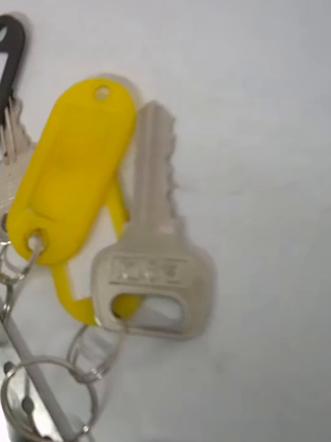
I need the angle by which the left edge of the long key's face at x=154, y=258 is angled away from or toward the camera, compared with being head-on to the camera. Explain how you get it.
Normal (right, down, forward): (-0.17, -0.17, -0.97)
Result: away by 11 degrees

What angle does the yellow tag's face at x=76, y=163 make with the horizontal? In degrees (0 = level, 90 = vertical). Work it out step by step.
Normal (right, down, forward): (-0.12, -0.21, -0.97)
Up: (-0.18, -0.18, -0.97)
Result: 4 degrees

